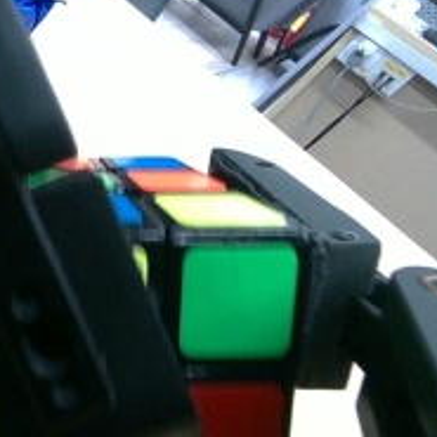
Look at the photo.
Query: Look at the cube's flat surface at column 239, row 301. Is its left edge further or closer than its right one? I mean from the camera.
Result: Closer
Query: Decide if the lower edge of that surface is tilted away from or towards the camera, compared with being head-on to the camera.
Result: Away from the camera
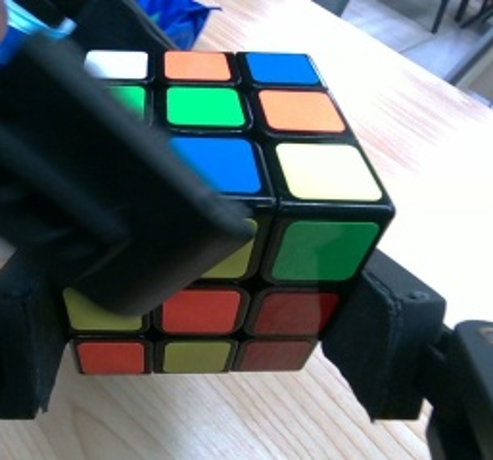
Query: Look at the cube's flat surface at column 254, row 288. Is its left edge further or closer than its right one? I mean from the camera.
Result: Closer
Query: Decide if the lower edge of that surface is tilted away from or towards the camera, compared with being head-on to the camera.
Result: Away from the camera
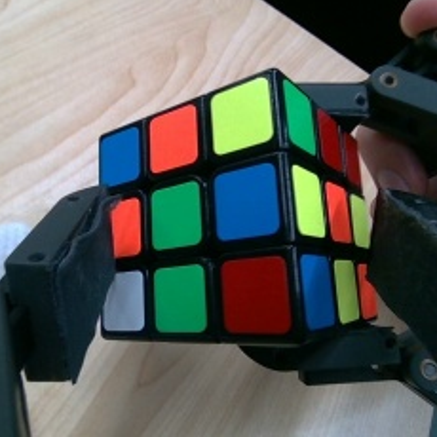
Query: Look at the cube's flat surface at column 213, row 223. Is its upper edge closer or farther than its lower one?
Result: Farther
